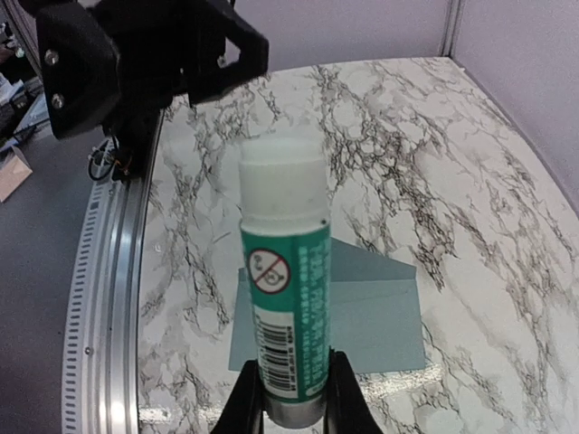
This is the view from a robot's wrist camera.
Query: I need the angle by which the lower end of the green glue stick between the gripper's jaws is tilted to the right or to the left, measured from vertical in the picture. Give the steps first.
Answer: Ends: lower (296,428); upper (281,135)
Result: to the right by 3°
